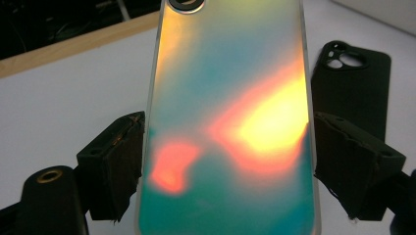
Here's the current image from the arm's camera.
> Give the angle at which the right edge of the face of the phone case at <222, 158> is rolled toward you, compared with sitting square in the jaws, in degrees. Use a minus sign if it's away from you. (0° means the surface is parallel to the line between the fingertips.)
-3
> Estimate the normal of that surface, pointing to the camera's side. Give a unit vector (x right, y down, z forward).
x=0.04, y=-0.08, z=-1.00
